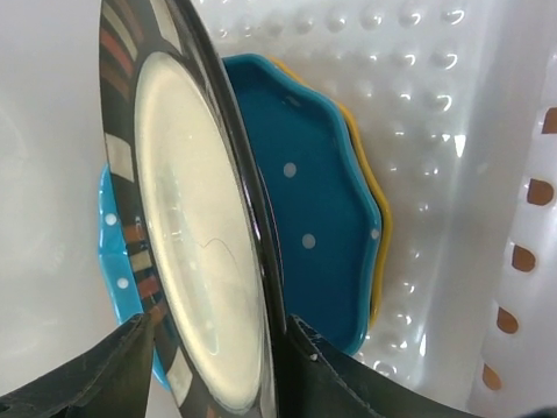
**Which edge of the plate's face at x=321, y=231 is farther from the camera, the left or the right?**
left

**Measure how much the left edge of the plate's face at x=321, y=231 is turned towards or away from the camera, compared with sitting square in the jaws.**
away by 48°

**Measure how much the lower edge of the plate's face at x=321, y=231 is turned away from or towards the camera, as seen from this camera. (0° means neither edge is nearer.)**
away by 6°

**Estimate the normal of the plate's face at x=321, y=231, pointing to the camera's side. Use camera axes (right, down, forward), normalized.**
(-0.65, 0.06, -0.76)

